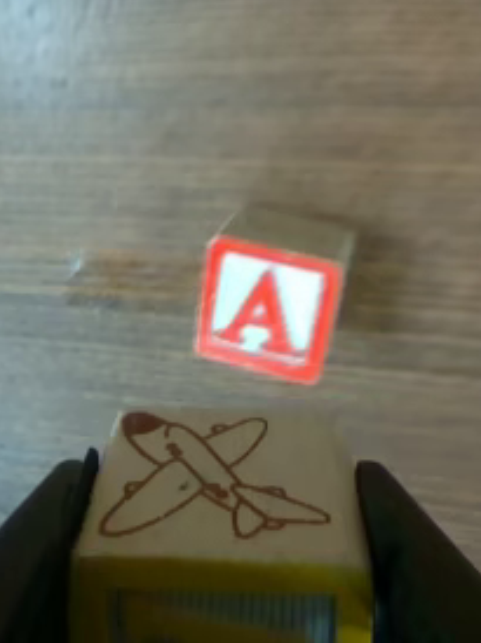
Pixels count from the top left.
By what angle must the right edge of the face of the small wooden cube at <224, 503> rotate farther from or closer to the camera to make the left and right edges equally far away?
turn it 1° farther from the camera
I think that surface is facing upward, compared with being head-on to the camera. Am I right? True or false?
true
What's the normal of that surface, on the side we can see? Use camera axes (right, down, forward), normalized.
x=0.00, y=-0.89, z=-0.46
